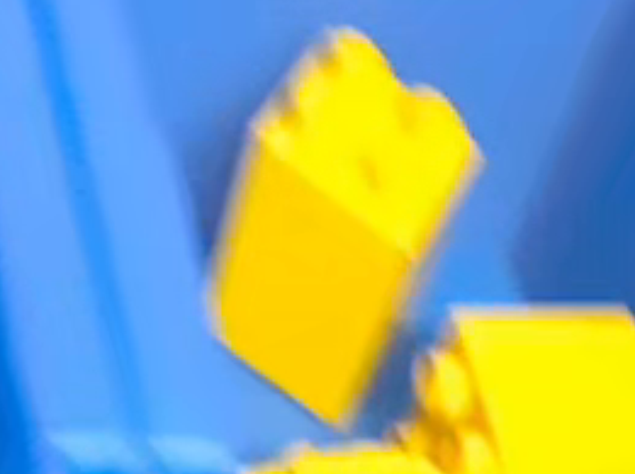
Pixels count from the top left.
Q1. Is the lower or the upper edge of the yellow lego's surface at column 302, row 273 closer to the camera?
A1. upper

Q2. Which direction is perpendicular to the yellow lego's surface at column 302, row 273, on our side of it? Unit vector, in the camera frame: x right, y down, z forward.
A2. (-0.31, 0.48, -0.82)

